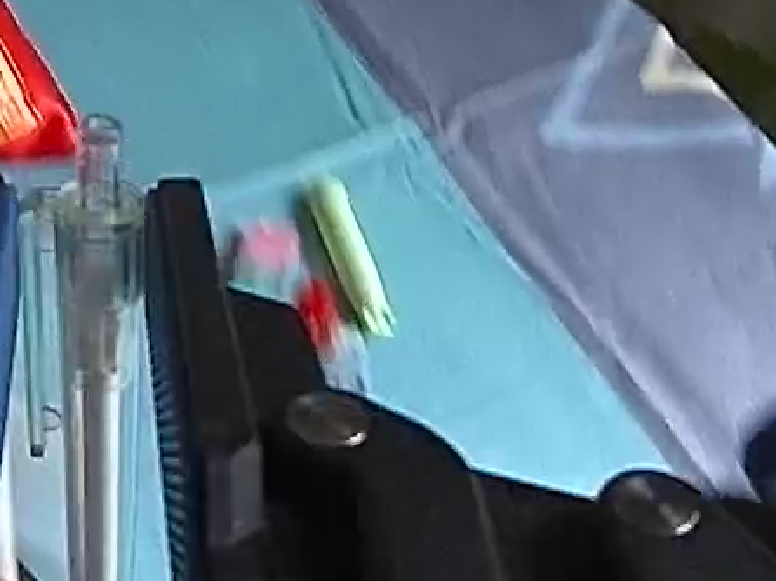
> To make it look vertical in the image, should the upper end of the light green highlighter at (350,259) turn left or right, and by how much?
Turn it 21 degrees right
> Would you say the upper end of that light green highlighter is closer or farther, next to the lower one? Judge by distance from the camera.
Farther
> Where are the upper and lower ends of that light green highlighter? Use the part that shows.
(318,178) and (380,340)
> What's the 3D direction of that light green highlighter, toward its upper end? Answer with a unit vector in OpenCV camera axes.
x=-0.34, y=-0.84, z=0.41
